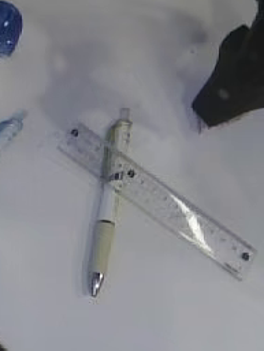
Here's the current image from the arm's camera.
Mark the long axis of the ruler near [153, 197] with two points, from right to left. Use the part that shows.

[253, 265] and [63, 135]

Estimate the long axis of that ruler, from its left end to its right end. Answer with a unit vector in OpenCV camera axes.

[0.78, 0.59, 0.22]

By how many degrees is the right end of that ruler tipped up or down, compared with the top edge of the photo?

down by 35 degrees

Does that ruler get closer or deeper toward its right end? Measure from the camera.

deeper

